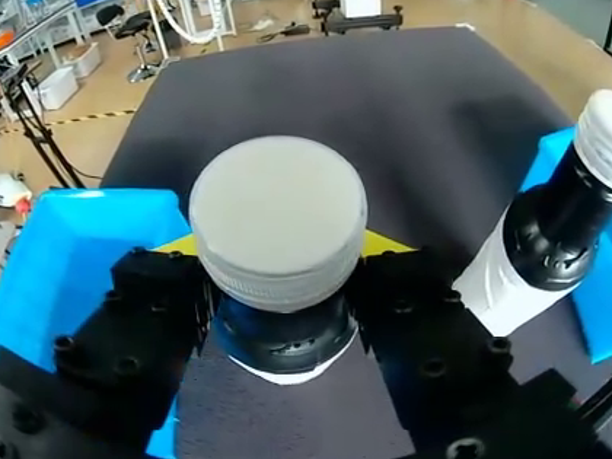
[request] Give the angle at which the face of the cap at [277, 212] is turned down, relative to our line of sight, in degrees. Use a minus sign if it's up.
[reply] -25
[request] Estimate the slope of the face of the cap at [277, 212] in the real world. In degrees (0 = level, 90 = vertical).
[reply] 12 deg.
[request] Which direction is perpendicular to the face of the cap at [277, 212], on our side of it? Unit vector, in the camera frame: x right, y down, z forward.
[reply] [0.02, -0.38, -0.93]
